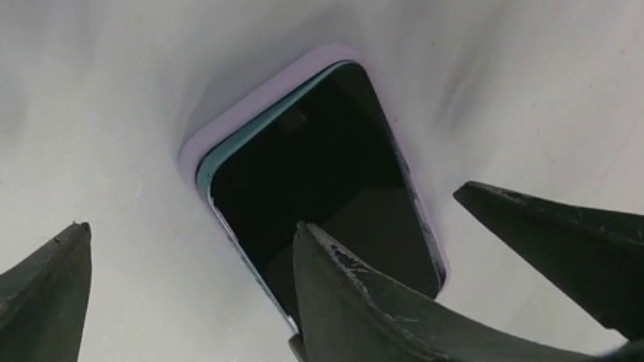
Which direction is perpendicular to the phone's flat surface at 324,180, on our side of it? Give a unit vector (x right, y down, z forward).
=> [0.53, 0.46, -0.71]
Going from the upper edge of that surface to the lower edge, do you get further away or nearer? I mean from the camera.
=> further away
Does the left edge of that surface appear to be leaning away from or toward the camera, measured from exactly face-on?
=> toward the camera
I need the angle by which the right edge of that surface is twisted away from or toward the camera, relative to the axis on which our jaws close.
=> away from the camera by 22 degrees
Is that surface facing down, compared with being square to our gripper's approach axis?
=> no
